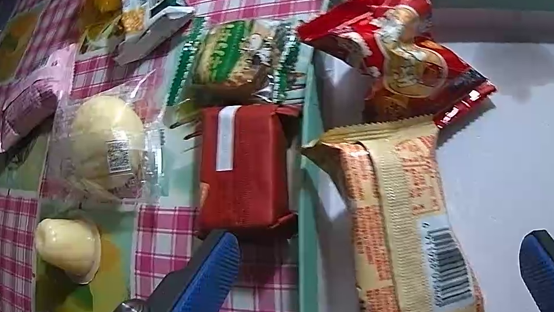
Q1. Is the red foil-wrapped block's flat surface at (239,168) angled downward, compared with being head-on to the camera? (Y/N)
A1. N

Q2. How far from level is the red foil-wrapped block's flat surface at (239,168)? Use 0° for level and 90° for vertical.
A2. 1 degree

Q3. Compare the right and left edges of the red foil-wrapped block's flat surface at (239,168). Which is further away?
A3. left

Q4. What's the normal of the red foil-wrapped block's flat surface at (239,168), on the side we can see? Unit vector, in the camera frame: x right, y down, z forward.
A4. x=-0.31, y=-0.32, z=-0.90

